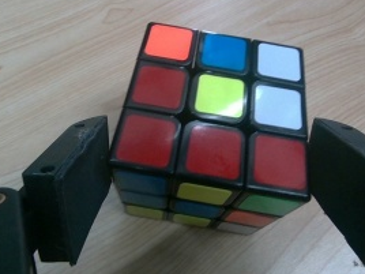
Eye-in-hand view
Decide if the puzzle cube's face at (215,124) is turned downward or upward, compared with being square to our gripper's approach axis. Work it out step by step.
Normal (right, down, forward): x=0.06, y=-0.40, z=-0.92
Fingers: x=0.00, y=-0.33, z=0.94
Result: Up.

